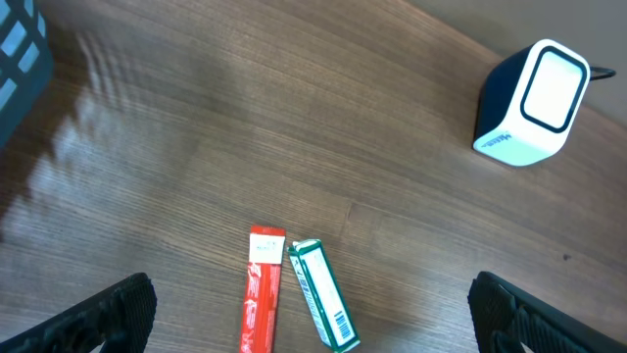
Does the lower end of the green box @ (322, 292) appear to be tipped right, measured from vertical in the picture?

Yes

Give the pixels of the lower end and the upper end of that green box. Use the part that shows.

(343, 352) and (302, 239)

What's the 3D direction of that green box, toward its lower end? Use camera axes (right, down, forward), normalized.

x=0.34, y=0.94, z=-0.08

